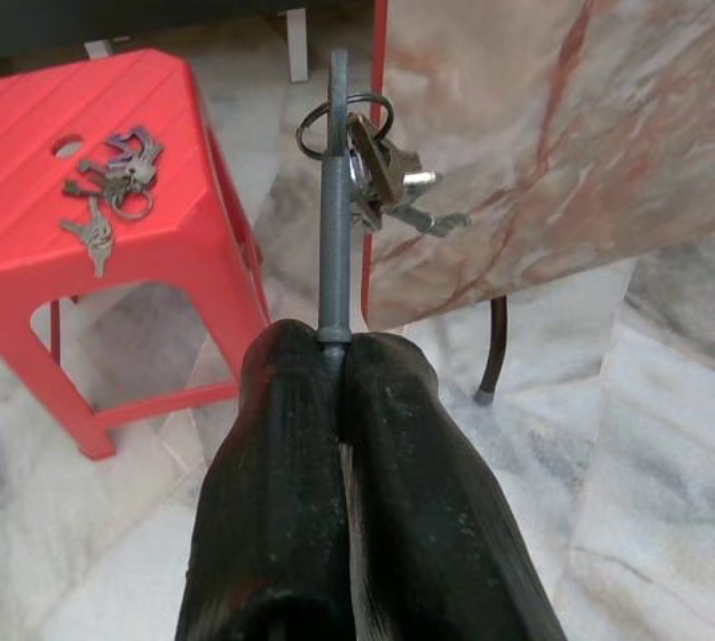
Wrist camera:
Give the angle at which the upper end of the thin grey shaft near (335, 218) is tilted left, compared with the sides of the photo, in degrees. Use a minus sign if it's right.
-1
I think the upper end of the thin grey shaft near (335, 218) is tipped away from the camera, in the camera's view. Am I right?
Yes
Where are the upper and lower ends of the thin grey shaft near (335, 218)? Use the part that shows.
(338, 50) and (332, 371)
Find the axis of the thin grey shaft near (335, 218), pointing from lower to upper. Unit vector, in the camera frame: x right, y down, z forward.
[0.00, -0.92, 0.39]
